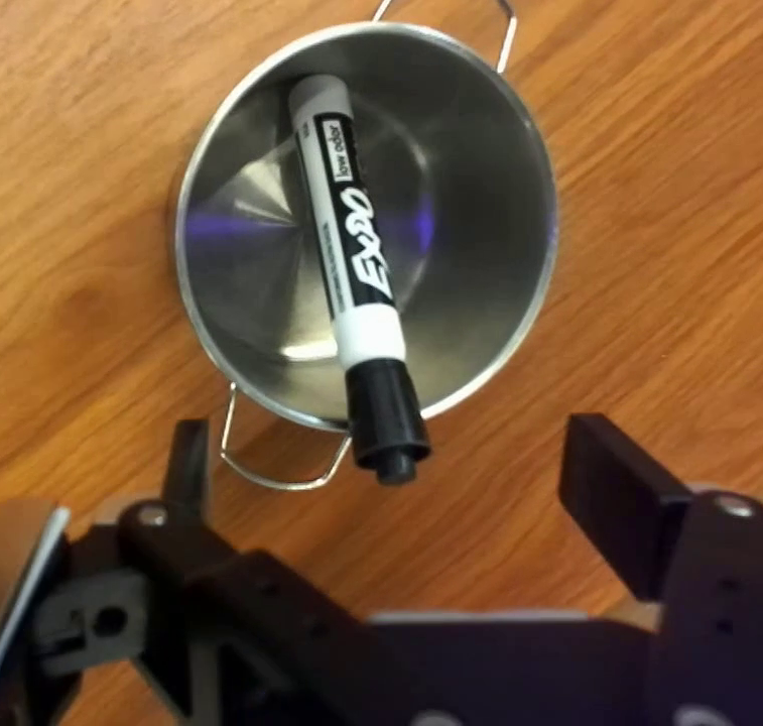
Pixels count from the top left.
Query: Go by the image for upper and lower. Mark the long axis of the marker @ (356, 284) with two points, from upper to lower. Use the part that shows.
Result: (312, 76) and (397, 484)
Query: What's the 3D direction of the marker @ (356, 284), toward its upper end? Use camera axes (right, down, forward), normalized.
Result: (-0.19, -0.91, 0.36)
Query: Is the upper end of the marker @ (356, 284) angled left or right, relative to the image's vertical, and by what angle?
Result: Left by 12 degrees
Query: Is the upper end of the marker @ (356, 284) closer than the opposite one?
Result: No
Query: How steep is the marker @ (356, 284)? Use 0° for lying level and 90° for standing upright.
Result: 35 degrees
